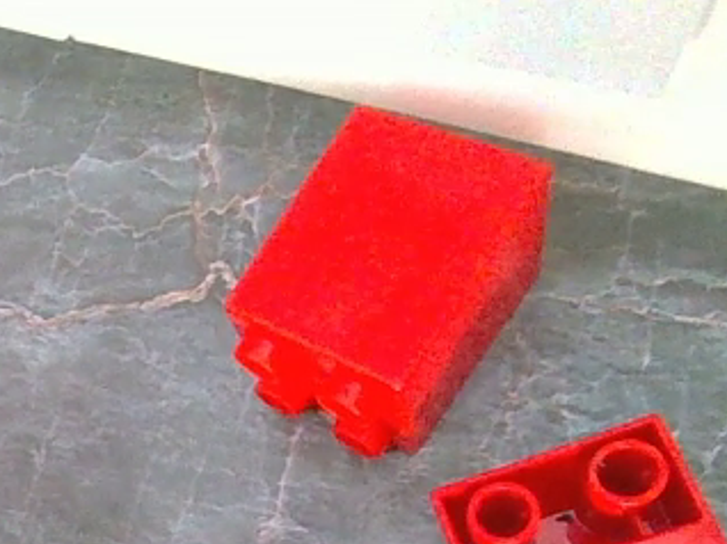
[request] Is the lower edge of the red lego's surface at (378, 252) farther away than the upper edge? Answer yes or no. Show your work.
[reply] Normal (right, down, forward): x=-0.13, y=-0.46, z=-0.88
Result: No
